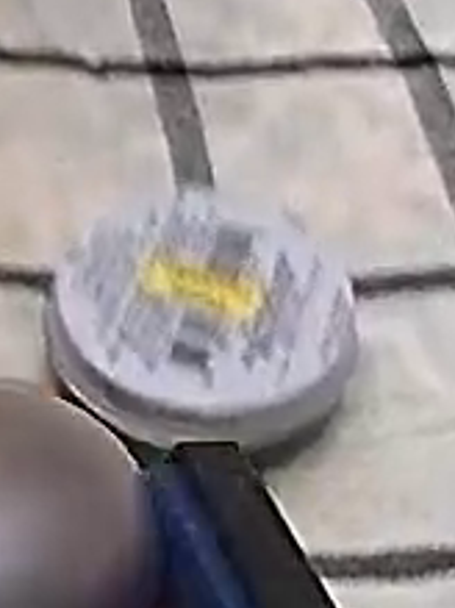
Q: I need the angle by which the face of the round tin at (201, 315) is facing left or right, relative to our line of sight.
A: right by 8 degrees
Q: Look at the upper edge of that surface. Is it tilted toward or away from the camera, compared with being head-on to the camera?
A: away
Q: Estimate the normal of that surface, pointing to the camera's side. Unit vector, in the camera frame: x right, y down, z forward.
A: (0.11, -0.67, -0.73)
